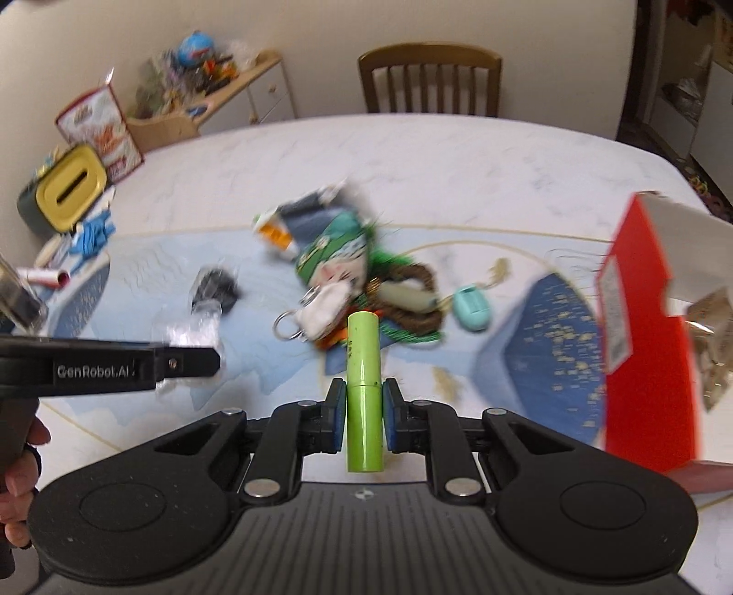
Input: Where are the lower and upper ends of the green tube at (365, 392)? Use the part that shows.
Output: (366, 472) and (363, 311)
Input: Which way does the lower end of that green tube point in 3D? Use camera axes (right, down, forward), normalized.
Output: x=0.02, y=0.86, z=-0.51
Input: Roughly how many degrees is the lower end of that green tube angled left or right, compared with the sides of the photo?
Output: Right by 1 degree.
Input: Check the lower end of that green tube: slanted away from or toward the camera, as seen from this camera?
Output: Toward the camera.
